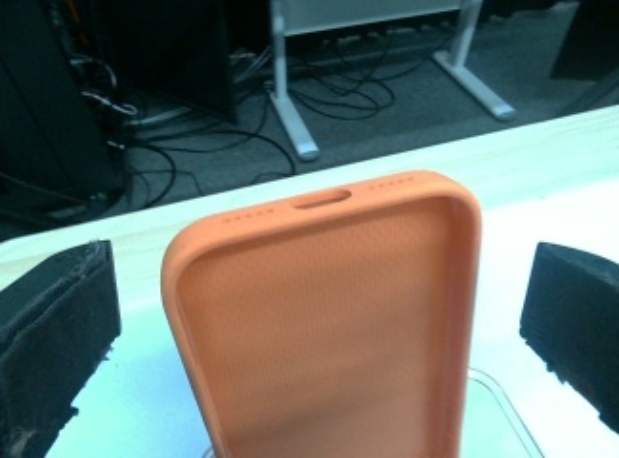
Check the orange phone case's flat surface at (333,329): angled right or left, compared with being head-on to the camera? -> right
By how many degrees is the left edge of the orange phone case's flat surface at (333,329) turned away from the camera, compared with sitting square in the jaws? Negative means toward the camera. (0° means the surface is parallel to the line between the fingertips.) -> -11
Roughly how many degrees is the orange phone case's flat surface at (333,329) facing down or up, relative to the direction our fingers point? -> 10 degrees down
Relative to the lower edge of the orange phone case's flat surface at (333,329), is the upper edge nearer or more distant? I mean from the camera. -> nearer
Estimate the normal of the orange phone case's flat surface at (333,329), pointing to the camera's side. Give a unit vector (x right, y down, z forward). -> (0.24, 0.46, -0.86)
